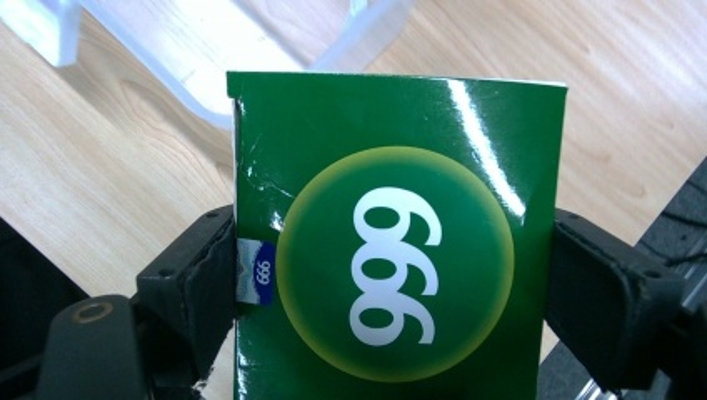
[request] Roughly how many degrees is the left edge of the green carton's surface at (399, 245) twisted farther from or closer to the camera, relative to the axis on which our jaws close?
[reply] 1 degree farther
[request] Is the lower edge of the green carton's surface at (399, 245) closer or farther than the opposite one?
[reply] Farther
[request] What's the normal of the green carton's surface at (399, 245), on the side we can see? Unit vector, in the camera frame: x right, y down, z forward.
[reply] x=-0.01, y=0.11, z=-0.99
